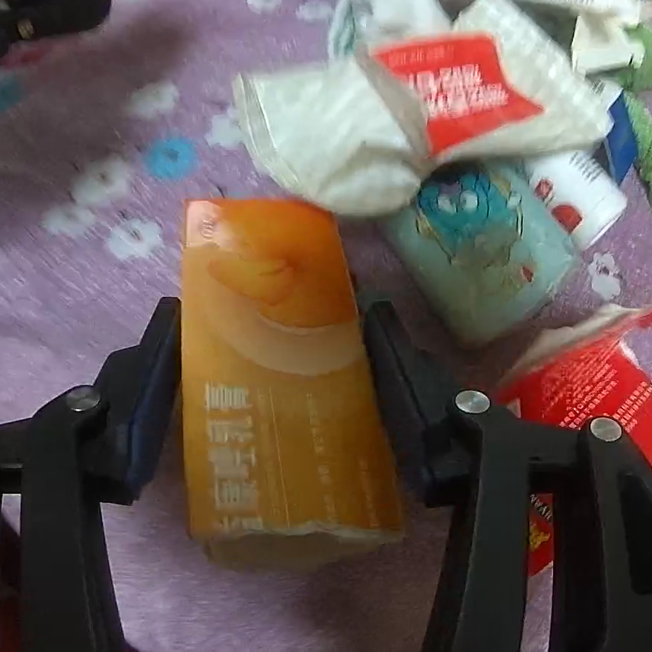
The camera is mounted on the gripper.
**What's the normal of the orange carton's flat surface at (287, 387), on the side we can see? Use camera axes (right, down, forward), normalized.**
(0.16, -0.50, -0.85)

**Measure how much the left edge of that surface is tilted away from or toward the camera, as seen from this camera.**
toward by 6 degrees

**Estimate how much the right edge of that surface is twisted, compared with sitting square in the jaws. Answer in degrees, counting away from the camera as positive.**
4

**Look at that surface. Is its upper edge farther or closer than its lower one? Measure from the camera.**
farther

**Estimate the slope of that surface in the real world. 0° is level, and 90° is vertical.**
13 degrees

